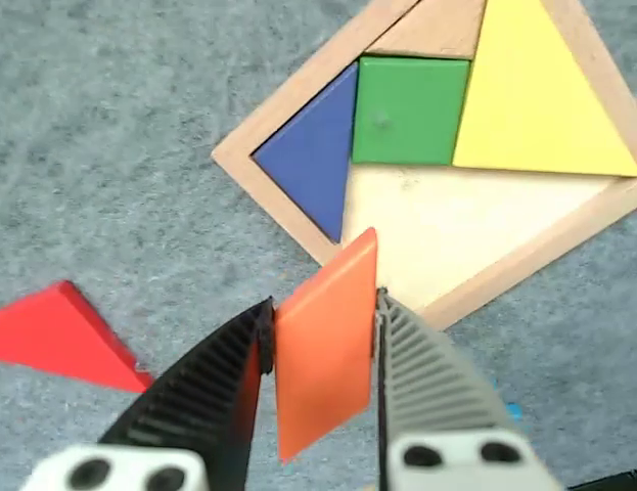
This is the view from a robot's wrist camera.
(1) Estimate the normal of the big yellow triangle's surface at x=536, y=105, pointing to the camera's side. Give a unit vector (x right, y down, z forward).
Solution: [0.02, 0.46, -0.89]
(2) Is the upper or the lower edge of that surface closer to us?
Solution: Upper.
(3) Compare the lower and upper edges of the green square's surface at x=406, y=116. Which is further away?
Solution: Lower.
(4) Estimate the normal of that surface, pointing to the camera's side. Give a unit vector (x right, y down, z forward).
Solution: [-0.02, 0.47, -0.88]
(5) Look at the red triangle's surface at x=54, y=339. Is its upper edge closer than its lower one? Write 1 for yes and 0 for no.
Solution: 1
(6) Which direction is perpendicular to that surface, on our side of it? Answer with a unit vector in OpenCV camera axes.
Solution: [0.00, 0.48, -0.88]
